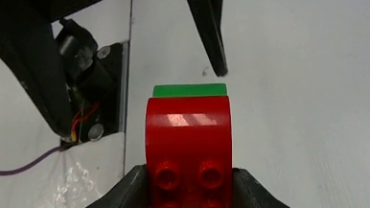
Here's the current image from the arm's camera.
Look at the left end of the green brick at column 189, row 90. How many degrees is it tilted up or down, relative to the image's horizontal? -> 2° down
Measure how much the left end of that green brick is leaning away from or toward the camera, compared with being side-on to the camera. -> 2° away
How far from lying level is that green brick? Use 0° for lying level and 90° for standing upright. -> 21°
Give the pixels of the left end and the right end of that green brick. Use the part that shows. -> column 152, row 91 and column 226, row 89
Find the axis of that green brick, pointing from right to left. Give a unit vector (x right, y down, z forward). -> x=-1.00, y=0.03, z=0.06
